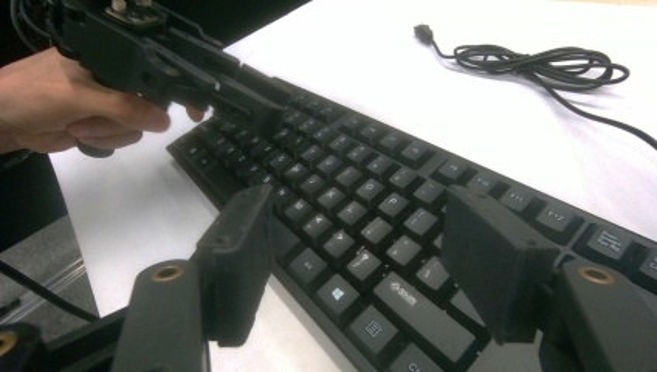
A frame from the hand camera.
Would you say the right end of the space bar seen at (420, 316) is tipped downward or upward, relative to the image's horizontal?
Downward.
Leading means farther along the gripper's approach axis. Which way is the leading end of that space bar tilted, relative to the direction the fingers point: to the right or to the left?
To the left.
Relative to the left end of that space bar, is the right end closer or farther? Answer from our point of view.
Closer.
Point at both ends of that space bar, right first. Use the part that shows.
(466, 354) and (380, 282)
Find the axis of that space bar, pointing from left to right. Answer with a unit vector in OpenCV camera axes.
[0.64, 0.44, -0.63]
